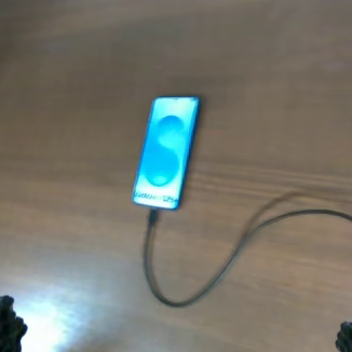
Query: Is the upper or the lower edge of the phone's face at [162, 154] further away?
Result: upper
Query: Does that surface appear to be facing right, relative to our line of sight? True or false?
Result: false
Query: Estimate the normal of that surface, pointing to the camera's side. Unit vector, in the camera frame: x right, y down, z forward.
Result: (-0.47, -0.23, -0.85)
